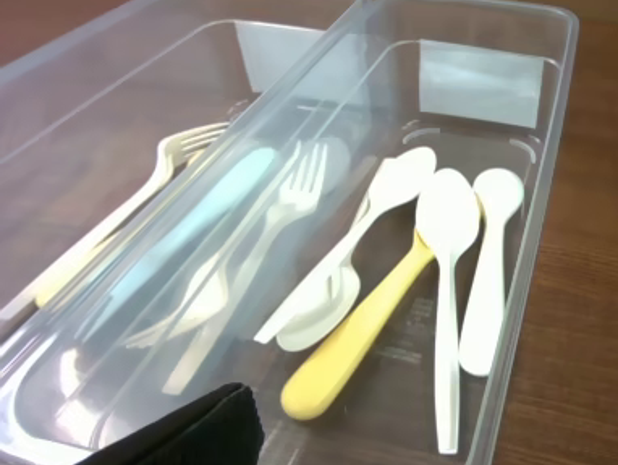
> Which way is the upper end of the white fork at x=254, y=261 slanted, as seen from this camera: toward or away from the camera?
away
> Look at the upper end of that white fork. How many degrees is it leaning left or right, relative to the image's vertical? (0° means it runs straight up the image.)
33 deg right
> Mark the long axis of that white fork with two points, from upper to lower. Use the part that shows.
x=329, y=146 and x=169, y=394
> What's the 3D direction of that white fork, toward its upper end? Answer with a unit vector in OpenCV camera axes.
(0.39, -0.73, 0.56)
